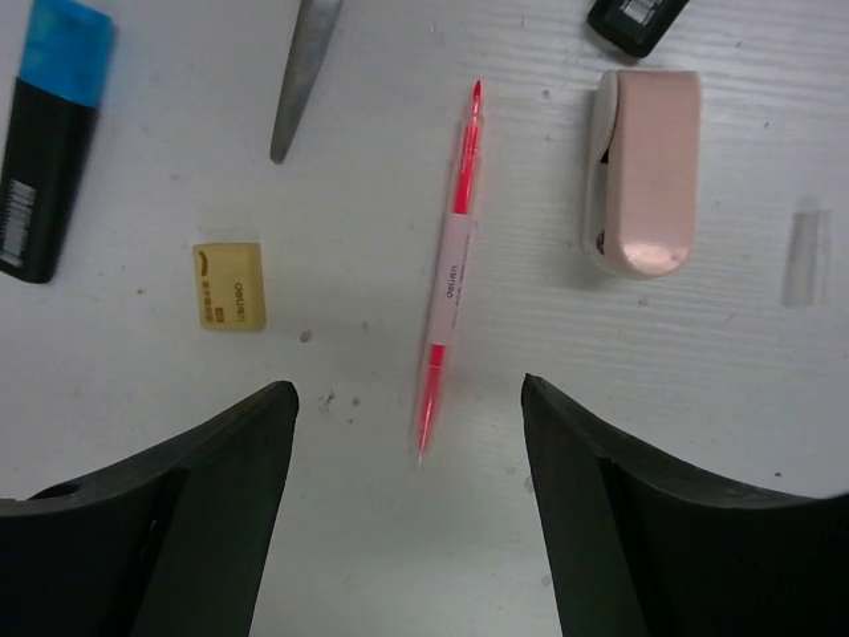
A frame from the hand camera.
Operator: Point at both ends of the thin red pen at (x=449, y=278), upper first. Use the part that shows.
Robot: (x=481, y=81) and (x=419, y=463)
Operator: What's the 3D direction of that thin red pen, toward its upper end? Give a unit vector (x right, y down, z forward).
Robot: x=0.15, y=-0.96, z=-0.25
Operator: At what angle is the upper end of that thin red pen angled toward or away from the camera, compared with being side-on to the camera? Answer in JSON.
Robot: {"direction": "toward", "degrees": 11}
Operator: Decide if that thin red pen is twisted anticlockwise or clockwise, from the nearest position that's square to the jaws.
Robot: Clockwise
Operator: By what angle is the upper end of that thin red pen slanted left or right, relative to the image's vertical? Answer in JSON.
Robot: {"direction": "right", "degrees": 9}
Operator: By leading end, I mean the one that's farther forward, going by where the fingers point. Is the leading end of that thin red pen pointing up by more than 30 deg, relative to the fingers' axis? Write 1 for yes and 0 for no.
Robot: 1
